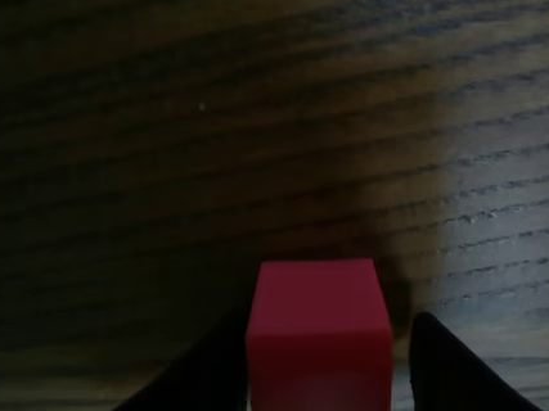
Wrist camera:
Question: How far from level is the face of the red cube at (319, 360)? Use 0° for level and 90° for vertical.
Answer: 3 deg

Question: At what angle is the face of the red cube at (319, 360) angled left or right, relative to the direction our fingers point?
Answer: 8 deg right

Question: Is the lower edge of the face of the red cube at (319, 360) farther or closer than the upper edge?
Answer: farther

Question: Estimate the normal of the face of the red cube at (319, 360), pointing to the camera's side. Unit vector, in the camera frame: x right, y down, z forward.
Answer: x=-0.05, y=0.28, z=-0.96

